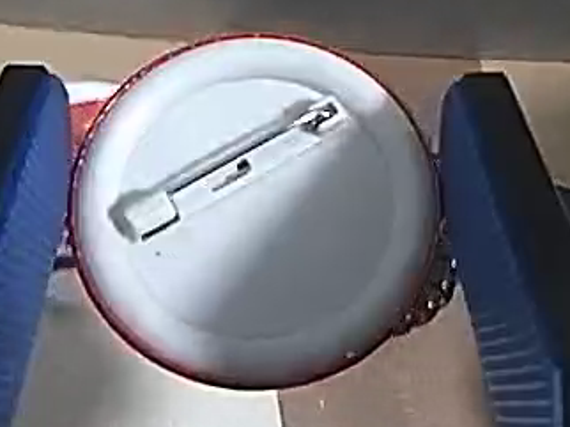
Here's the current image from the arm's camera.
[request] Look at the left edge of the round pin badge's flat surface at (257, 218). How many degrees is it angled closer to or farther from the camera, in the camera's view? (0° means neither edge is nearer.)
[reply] Farther from the camera by 2°.
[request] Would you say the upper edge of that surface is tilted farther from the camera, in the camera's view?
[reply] Yes.
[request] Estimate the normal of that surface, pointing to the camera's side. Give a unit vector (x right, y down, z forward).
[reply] [-0.01, -0.29, -0.96]
